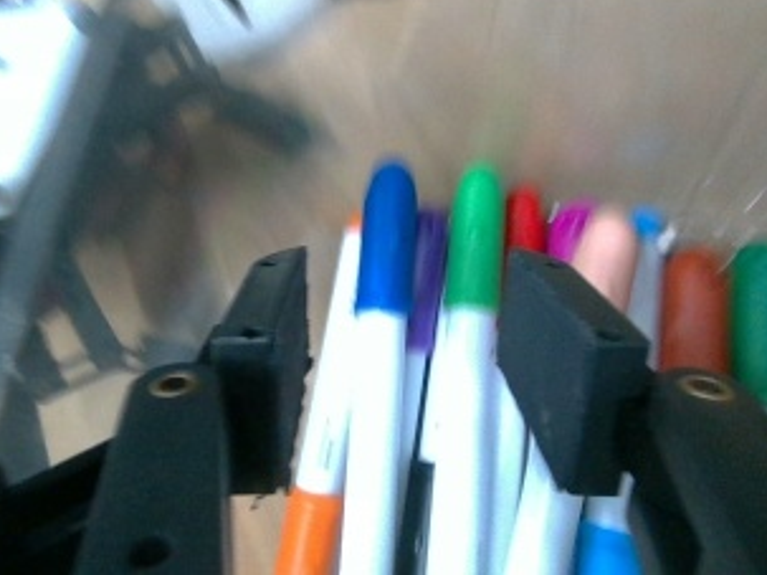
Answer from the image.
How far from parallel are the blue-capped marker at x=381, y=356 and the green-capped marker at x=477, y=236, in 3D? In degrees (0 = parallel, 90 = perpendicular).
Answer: 3 deg
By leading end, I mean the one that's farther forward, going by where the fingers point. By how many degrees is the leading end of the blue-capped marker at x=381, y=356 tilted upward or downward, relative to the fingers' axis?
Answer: up by 59 deg
